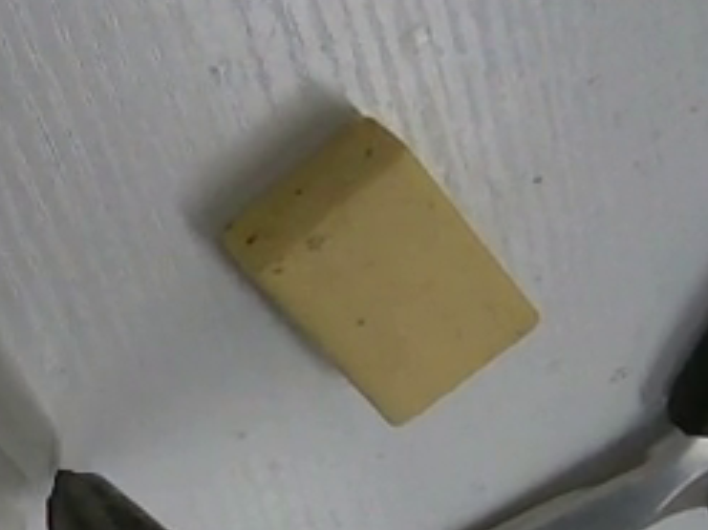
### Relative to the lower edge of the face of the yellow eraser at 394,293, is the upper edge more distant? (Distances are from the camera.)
No.

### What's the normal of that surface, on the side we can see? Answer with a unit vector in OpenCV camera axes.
[0.39, 0.43, -0.81]

